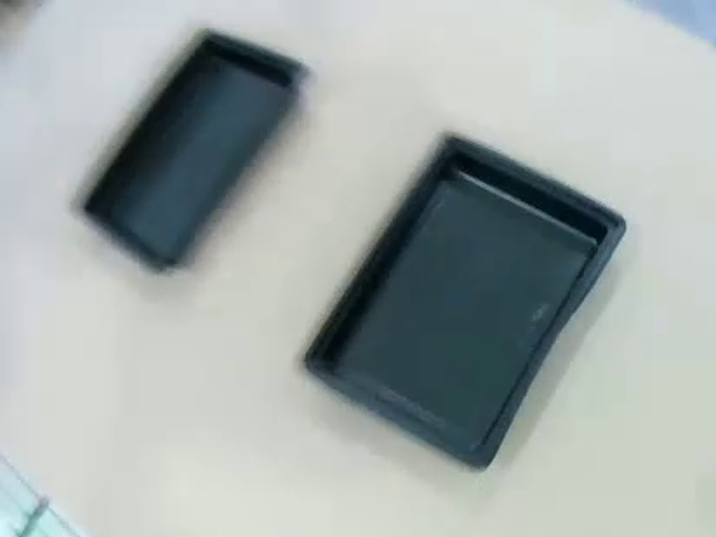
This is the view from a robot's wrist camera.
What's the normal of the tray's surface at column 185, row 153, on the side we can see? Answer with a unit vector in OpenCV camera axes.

[-0.27, -0.32, -0.91]

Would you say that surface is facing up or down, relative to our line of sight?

up

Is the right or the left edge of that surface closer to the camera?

right

